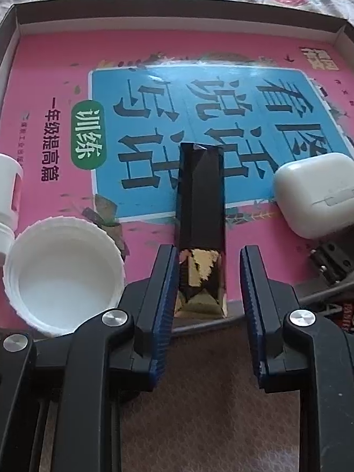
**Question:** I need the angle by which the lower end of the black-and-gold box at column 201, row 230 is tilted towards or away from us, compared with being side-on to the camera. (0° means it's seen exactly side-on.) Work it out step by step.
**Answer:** Ends: lower column 203, row 318; upper column 200, row 142
Axis, upper to lower (right, down, forward): [-0.02, 0.92, -0.39]
Result: towards by 25 degrees

